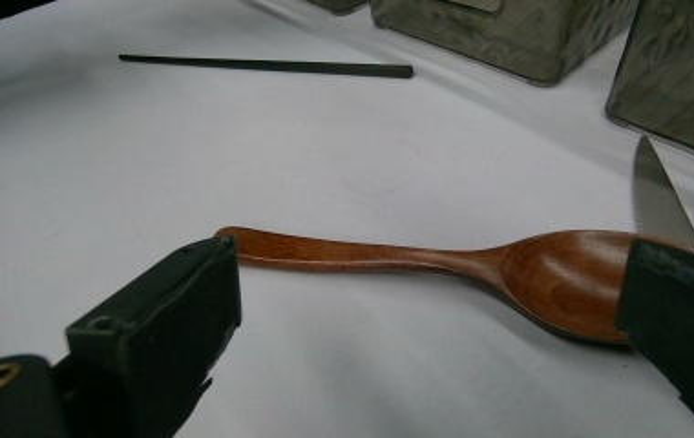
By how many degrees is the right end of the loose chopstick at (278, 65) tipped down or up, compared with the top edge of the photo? down by 3°
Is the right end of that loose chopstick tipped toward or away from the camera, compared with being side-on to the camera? toward
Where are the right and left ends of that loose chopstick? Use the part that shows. (413, 72) and (119, 58)
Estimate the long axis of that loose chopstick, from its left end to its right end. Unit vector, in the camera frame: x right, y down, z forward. [0.90, 0.17, -0.41]
